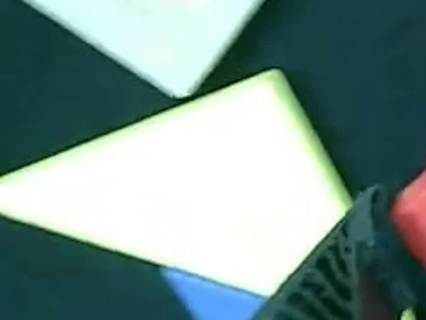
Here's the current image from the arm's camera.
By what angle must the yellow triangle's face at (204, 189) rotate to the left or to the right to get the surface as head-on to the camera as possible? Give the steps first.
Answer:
Normal (right, down, forward): [-0.29, 0.40, -0.87]
Result: Turn it right by 19°.
